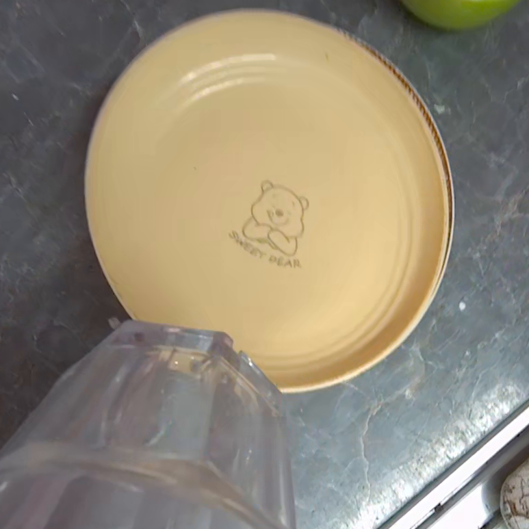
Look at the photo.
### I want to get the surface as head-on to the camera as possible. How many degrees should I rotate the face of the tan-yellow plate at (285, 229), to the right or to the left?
Turn it to the left by 7 degrees.

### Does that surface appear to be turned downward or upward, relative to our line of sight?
Upward.

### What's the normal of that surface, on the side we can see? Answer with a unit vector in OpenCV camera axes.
x=0.07, y=-0.30, z=-0.95

